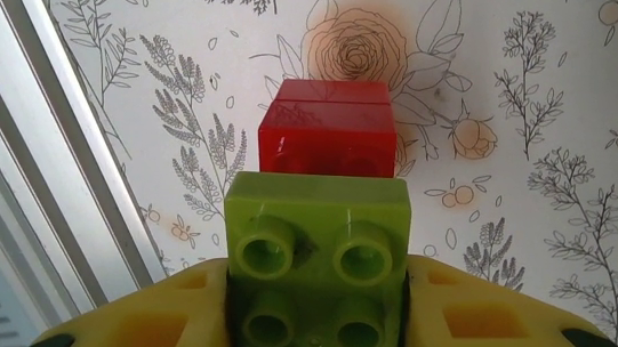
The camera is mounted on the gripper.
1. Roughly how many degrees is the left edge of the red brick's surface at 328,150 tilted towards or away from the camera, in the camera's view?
5° away.
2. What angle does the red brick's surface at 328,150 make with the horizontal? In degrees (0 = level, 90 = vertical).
7°.
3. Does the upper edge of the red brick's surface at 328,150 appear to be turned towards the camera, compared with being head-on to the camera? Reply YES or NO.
YES
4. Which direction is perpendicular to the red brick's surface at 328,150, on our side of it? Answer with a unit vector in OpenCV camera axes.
[-0.12, 0.39, -0.91]
